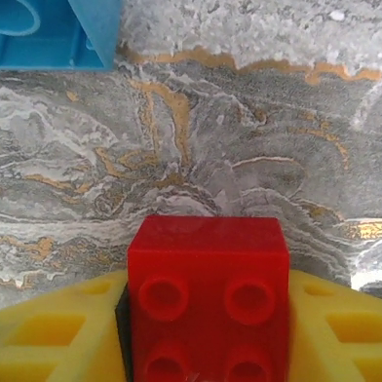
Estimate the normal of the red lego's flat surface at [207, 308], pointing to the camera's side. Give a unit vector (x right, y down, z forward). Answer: (-0.10, 0.25, -0.96)
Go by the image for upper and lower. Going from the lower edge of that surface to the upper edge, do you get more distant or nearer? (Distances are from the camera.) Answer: nearer
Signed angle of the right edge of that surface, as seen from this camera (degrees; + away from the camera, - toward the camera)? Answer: -4
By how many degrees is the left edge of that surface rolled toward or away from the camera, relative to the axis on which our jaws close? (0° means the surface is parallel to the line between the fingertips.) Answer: 4 degrees away
